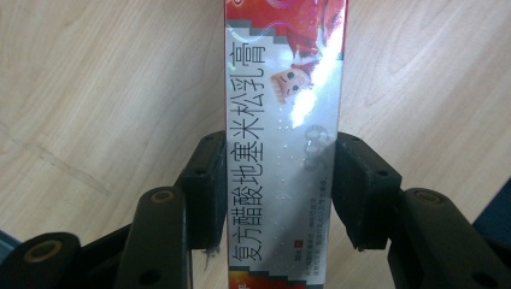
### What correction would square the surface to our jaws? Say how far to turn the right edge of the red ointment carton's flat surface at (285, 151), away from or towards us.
turn it towards us by 1 degree

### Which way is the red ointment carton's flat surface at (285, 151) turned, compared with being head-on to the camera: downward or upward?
down

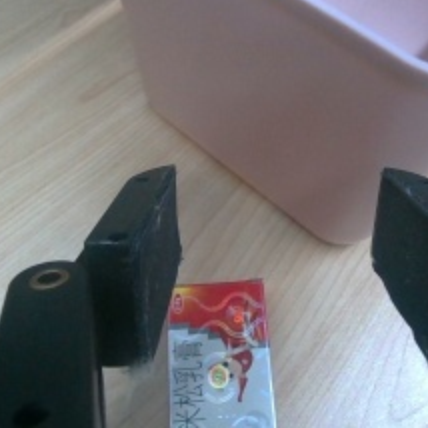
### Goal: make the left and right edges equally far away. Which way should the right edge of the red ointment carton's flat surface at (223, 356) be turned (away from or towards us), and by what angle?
turn it towards us by 1 degree

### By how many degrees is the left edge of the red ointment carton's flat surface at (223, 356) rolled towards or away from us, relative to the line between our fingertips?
towards by 3 degrees

